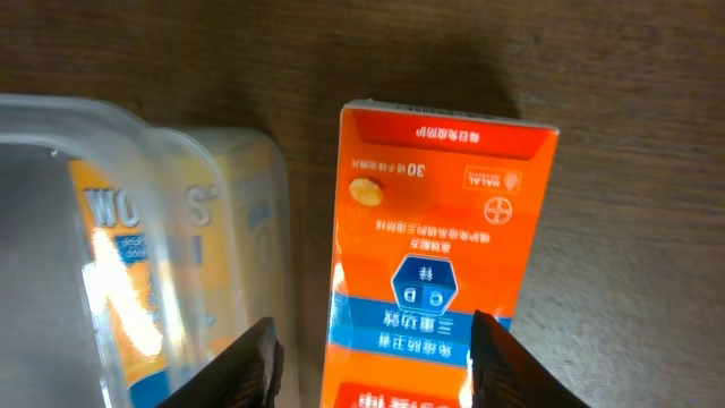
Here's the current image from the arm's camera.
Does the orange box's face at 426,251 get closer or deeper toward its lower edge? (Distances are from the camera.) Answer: Deeper.
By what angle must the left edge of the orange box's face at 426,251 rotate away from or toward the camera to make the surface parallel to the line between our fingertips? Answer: Turn it 7 deg toward the camera.
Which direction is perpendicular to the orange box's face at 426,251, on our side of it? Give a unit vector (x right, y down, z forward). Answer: (-0.12, 0.26, -0.96)
